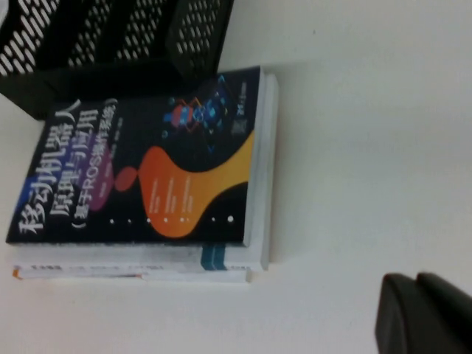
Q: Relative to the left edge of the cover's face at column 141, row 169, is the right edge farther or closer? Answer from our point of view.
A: closer
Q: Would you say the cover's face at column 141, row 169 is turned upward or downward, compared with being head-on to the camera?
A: upward
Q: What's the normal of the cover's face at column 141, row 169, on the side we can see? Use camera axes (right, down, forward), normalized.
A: [-0.33, -0.44, -0.83]
